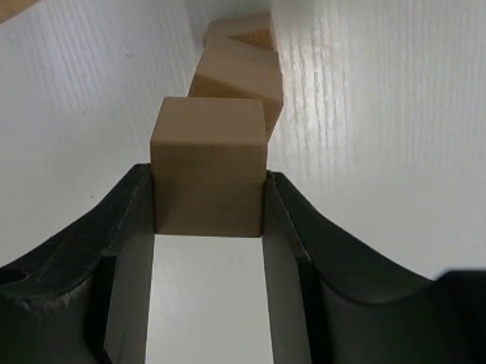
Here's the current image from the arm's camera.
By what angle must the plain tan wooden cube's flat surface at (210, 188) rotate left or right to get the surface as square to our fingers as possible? turn it 2° right
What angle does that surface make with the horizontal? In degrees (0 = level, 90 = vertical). 5°
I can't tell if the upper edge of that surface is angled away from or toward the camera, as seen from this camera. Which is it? toward
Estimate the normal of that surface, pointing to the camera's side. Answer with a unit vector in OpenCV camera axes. [0.02, 0.55, -0.83]
